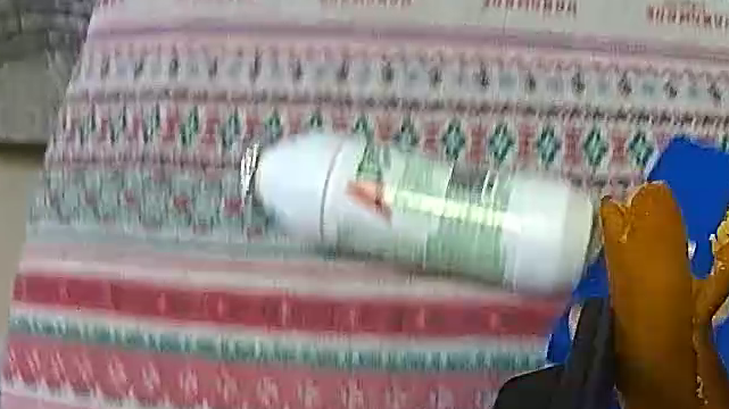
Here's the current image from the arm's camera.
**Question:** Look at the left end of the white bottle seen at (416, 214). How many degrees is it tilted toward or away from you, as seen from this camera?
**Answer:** away by 11 degrees

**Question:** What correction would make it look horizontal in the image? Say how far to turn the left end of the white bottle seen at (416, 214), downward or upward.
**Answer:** turn it down by 15 degrees

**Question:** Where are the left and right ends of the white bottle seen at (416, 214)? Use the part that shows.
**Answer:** (242, 165) and (592, 257)

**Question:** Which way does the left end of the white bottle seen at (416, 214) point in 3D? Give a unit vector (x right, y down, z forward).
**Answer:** x=-0.94, y=-0.24, z=0.25

